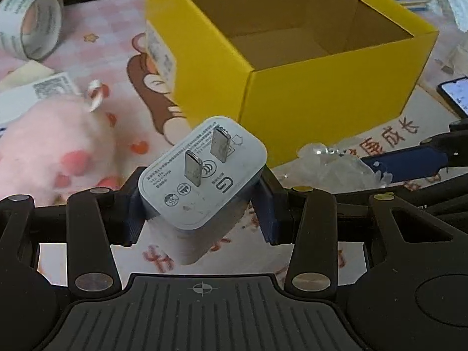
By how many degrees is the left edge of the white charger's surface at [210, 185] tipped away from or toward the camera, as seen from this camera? Toward by 7 degrees.
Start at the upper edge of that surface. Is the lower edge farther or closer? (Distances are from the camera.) Closer.
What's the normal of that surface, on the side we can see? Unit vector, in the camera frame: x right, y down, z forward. [0.17, -0.42, -0.89]
